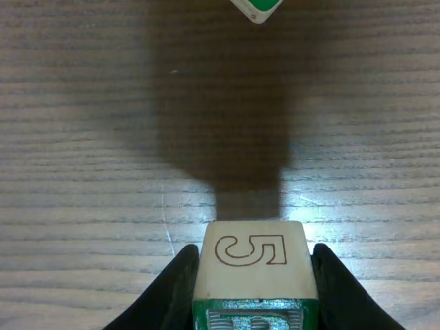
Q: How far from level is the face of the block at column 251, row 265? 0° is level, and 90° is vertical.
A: 83°
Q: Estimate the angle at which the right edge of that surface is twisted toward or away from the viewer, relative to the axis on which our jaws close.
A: 5° toward
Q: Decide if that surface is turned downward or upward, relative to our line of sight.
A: Up
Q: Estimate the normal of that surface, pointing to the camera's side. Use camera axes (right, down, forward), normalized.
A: (-0.12, -0.89, -0.44)
